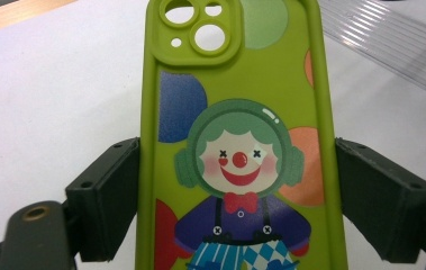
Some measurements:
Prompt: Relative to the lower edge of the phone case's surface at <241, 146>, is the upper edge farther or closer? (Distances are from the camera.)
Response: farther

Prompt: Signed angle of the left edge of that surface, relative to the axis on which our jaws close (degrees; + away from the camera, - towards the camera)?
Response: 0

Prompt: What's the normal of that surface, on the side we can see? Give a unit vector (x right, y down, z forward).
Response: [-0.01, -0.19, -0.98]

